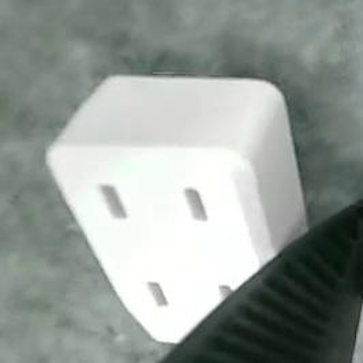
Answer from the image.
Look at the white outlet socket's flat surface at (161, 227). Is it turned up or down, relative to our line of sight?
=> Down.
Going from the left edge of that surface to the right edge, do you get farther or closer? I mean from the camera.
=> Closer.
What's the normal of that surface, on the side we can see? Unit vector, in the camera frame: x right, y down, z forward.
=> (-0.35, 0.63, -0.69)
